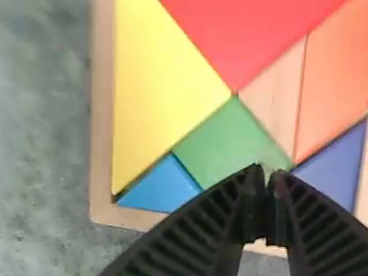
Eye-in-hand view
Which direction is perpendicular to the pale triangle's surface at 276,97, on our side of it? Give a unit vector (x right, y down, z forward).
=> [-0.42, 0.25, -0.87]
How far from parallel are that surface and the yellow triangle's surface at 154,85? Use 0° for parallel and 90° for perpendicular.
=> 0°.
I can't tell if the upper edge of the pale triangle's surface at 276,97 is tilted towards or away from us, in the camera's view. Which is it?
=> Towards us.
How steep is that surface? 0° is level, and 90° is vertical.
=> 0°.
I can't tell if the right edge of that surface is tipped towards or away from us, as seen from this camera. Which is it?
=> Towards us.
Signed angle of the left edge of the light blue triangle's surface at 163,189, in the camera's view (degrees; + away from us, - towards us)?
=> 28
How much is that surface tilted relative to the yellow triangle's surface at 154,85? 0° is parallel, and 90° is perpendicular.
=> 2°.
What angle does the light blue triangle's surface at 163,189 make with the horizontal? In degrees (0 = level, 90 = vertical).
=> 1°.
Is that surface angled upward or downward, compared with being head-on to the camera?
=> Downward.
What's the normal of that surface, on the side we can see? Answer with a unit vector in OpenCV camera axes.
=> [-0.40, 0.26, -0.88]
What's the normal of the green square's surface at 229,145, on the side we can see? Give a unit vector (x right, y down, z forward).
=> [-0.43, 0.25, -0.87]
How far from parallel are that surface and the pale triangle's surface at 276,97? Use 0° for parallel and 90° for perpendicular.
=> 1°.
